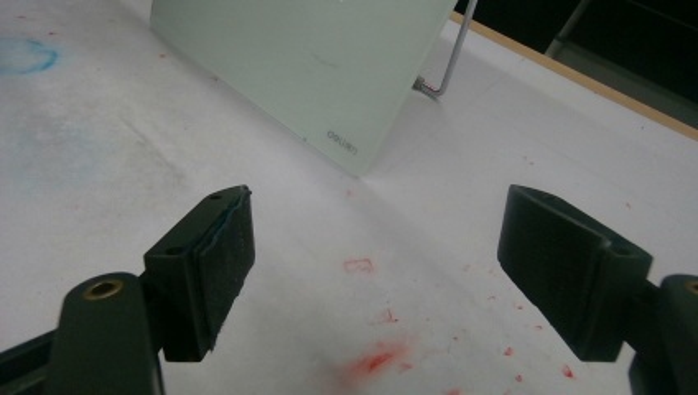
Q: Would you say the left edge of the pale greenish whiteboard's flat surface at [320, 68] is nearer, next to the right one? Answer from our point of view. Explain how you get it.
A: Normal (right, down, forward): (-0.51, 0.24, -0.83)
Result: nope
